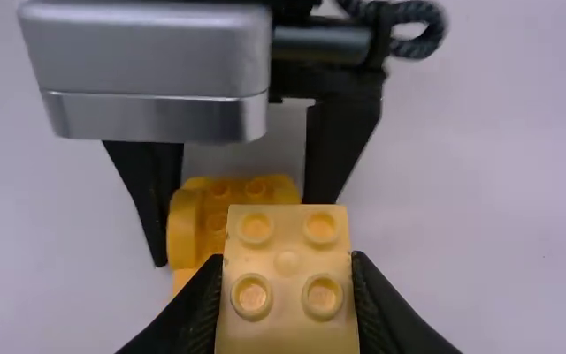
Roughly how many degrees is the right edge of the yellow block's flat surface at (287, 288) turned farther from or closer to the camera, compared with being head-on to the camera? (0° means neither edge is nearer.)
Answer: closer by 1°
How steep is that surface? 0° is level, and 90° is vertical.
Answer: 6°
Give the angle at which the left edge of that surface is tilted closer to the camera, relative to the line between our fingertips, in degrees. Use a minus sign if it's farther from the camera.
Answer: 0
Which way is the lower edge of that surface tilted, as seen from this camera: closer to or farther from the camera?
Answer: closer
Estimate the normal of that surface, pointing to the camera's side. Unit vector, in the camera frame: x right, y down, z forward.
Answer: [-0.02, -0.43, -0.90]
